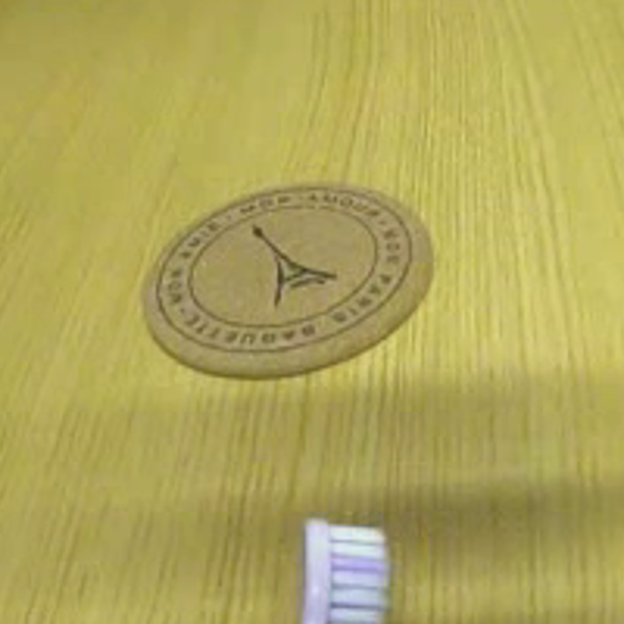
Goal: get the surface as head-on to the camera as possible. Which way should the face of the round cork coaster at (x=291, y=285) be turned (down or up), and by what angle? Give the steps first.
Normal (right, down, forward): x=-0.19, y=-0.70, z=-0.69
Result: turn it 47 degrees down
